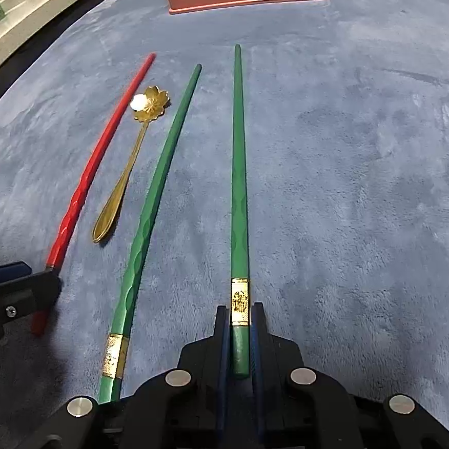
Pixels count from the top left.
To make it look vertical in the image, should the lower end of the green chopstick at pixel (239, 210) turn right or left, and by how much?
0 degrees

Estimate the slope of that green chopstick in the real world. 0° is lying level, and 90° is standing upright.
1 degree

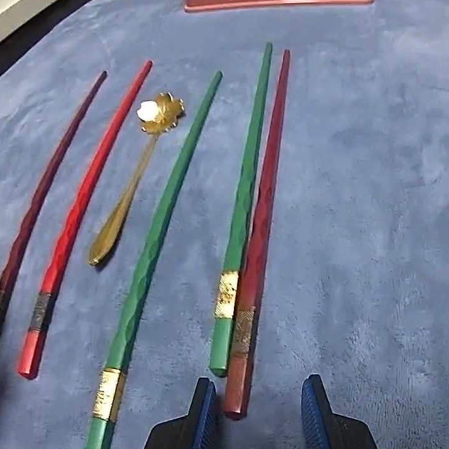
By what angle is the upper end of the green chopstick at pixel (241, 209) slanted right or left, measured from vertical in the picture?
right by 9 degrees

